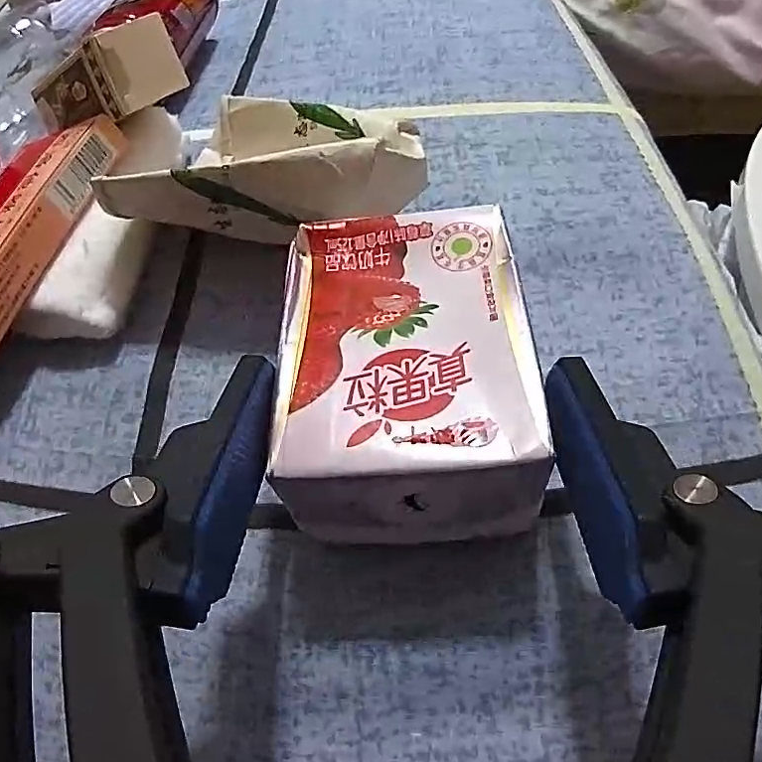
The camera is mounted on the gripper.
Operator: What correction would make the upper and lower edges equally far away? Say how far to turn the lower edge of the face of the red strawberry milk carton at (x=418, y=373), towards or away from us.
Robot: Turn it away from us by 37 degrees
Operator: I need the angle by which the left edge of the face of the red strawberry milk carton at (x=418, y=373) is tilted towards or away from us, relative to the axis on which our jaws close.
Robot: Away by 6 degrees
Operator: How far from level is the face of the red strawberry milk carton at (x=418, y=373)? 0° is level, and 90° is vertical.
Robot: 5 degrees
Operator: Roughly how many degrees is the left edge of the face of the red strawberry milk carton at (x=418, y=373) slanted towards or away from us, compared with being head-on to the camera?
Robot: Away by 6 degrees
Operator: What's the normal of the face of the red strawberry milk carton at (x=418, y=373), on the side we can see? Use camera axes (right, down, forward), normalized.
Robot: x=-0.13, y=-0.59, z=-0.79
